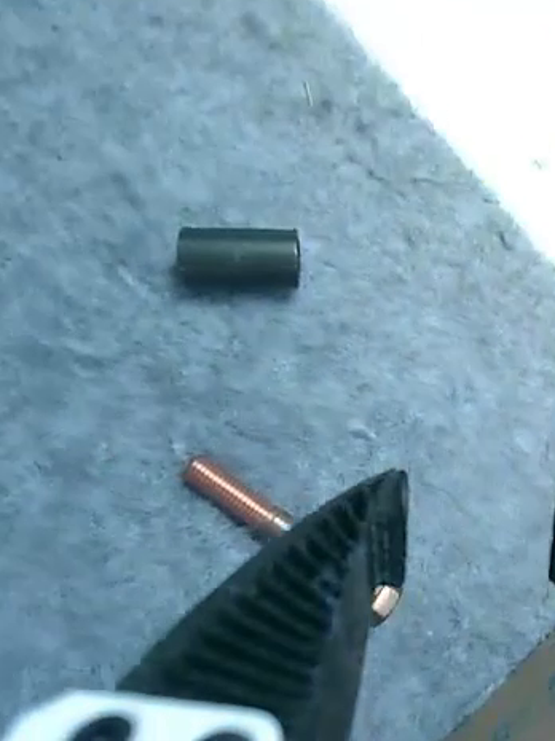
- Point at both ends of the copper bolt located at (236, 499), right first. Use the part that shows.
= (284, 533) and (186, 465)
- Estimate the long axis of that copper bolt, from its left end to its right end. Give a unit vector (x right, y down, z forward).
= x=0.79, y=0.59, z=-0.12
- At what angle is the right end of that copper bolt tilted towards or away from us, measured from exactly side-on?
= Towards by 3°.
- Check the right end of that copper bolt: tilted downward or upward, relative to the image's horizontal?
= Down.
